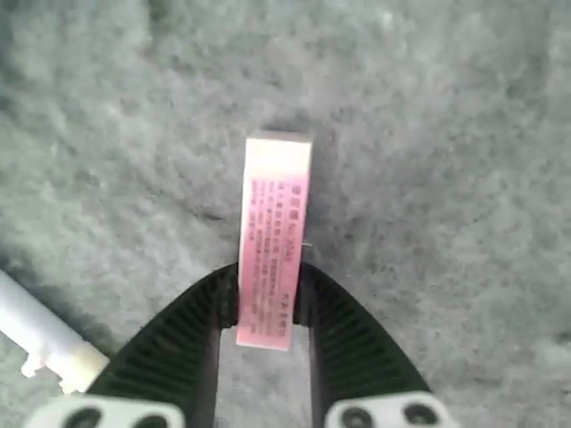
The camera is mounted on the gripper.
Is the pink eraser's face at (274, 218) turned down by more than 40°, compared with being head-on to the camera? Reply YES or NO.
NO

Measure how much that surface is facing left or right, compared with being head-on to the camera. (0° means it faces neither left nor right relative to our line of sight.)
Left by 7°.

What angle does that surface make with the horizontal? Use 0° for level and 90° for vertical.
4°.

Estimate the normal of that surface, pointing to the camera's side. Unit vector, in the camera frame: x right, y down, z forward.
(-0.08, 0.40, -0.91)

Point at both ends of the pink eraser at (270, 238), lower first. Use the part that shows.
(262, 348) and (278, 132)

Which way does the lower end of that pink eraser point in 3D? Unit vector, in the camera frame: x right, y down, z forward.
(-0.08, 0.91, 0.41)

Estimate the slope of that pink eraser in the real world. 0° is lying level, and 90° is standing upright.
3°.

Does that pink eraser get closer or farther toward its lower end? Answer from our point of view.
Farther.

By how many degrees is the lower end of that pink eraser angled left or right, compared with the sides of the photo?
Left by 4°.

